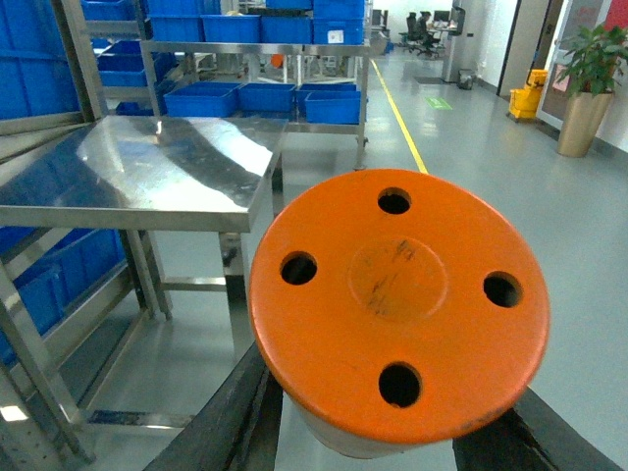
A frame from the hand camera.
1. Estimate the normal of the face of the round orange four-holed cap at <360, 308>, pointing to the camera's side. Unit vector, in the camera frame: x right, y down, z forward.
x=-0.05, y=-0.17, z=-0.98
